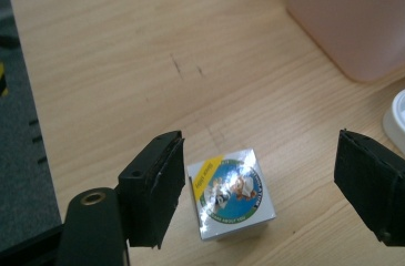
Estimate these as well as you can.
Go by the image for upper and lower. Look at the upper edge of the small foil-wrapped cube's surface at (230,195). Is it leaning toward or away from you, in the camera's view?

away

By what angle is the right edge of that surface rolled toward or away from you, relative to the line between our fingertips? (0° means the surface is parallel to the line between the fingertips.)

2 deg toward

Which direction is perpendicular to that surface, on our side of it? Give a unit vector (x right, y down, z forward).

(-0.16, -0.41, -0.90)

